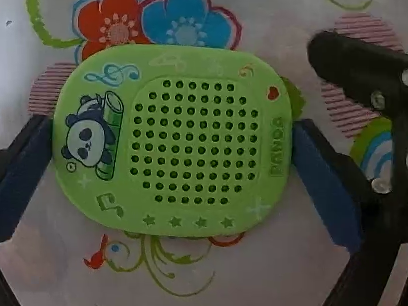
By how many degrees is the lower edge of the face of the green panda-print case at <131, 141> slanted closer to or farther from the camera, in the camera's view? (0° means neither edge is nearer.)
Farther from the camera by 2°.
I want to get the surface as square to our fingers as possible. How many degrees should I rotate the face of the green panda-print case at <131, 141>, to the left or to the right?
Turn it to the right by 1°.
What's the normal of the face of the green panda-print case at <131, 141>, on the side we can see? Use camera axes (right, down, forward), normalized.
(0.10, 0.07, -0.99)
